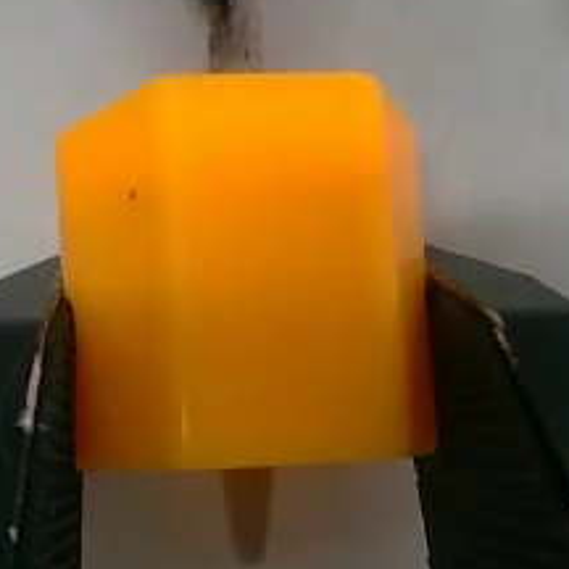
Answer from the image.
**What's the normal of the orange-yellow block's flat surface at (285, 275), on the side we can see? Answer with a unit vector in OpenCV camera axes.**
(0.24, -0.12, -0.96)

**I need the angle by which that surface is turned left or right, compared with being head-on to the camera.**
Right by 14 degrees

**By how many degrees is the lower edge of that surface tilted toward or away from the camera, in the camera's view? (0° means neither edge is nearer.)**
Toward the camera by 8 degrees

